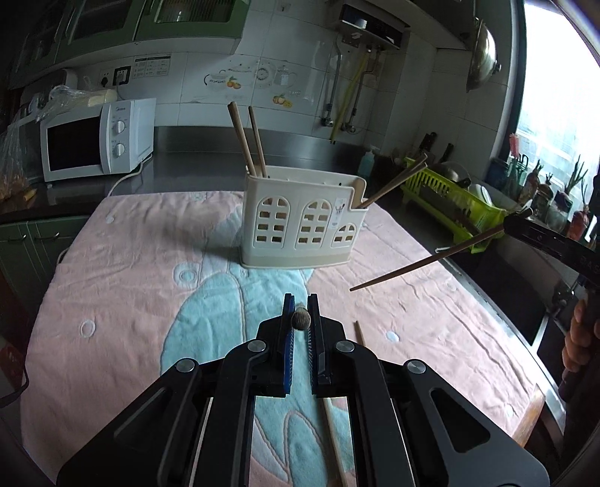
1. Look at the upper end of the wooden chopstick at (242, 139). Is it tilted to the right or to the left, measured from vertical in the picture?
Left.
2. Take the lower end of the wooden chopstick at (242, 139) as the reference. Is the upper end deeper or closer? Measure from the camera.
Closer.
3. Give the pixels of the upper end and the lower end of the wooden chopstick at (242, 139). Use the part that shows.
(230, 102) and (254, 177)
